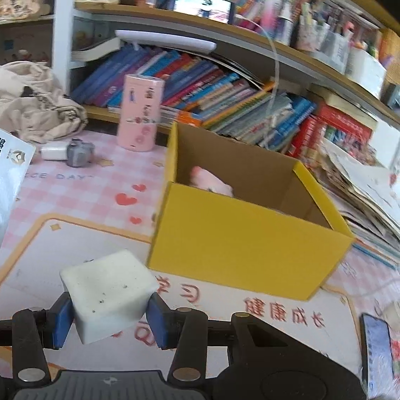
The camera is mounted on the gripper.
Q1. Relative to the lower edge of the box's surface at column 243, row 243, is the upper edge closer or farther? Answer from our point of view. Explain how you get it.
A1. Normal (right, down, forward): (0.04, 0.54, -0.84)
Result: Closer

